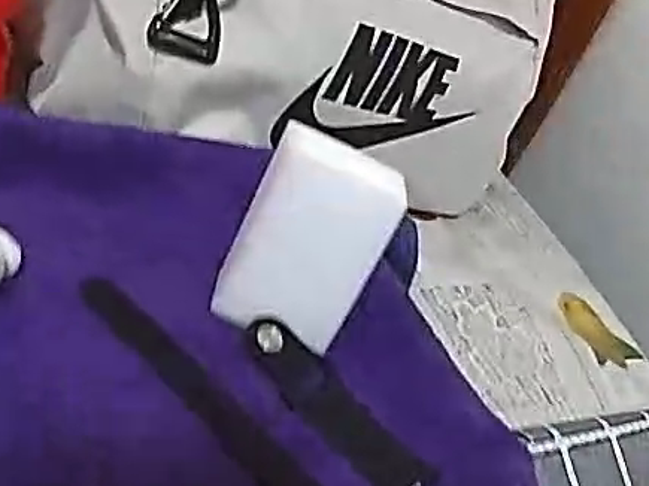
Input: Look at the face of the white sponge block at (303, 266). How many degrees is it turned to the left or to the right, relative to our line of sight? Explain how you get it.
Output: Normal (right, down, forward): x=0.00, y=0.48, z=-0.88
Result: left by 1°
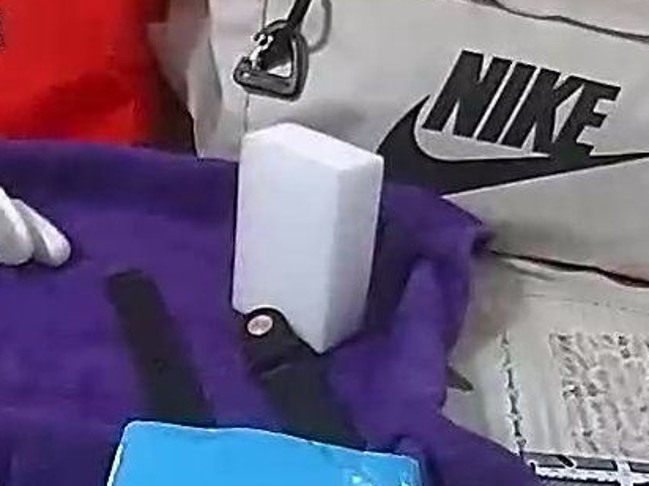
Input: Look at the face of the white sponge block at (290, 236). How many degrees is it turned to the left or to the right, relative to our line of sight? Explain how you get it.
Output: Normal (right, down, forward): x=-0.56, y=0.27, z=-0.79
Result: left by 37°
